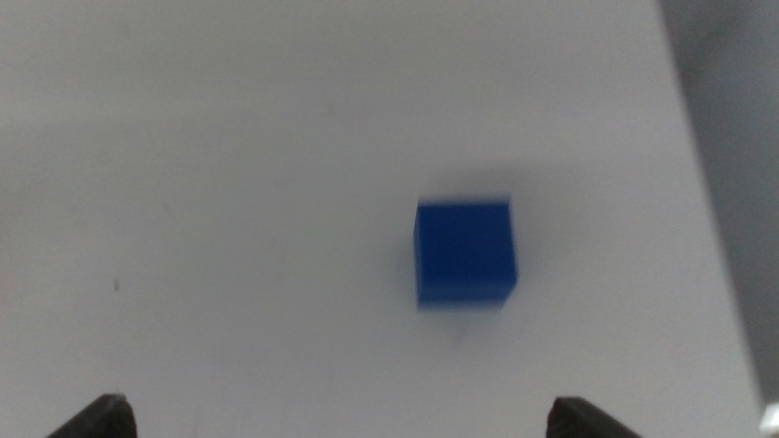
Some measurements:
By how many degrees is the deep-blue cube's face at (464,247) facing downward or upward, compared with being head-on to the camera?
22° upward.
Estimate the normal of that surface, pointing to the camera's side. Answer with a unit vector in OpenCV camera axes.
(0.00, -0.41, -0.91)
